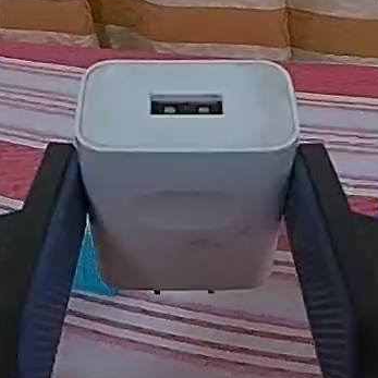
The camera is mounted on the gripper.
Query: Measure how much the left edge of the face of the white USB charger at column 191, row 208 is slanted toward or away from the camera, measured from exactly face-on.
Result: 1 degree toward the camera
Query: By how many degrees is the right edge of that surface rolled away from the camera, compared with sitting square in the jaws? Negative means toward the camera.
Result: 0
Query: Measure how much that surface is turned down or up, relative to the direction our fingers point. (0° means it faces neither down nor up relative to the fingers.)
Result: 12 degrees down
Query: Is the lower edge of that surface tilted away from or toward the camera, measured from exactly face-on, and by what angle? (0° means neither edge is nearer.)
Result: 45 degrees away from the camera
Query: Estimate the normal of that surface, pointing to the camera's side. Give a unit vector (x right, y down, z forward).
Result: x=0.01, y=0.69, z=-0.72
